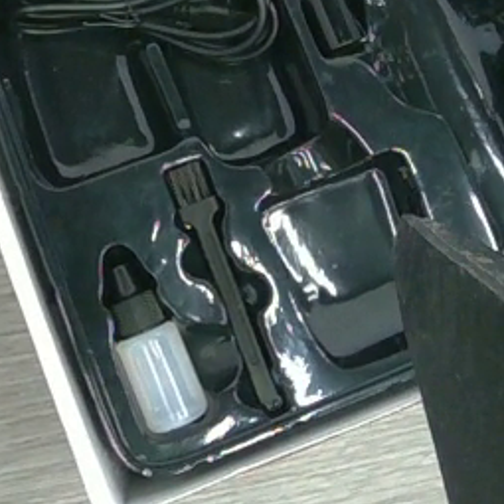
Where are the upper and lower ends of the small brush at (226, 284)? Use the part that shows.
(182, 163) and (273, 412)

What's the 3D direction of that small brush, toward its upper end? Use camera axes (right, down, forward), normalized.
x=-0.35, y=-0.94, z=-0.01

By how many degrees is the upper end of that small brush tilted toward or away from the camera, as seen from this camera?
toward by 2 degrees

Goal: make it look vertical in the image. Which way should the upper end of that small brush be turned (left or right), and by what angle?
turn it right by 20 degrees

